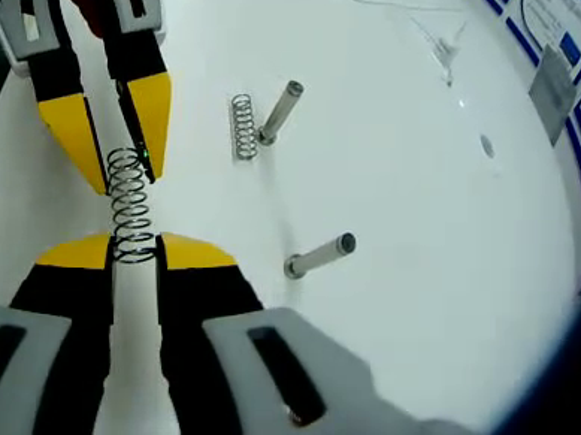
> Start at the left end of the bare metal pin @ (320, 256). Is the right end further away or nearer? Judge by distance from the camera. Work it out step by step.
Ends: right (355, 239); left (285, 271)
Axis, left to right (right, down, forward): (0.46, -0.32, -0.83)
Result: nearer
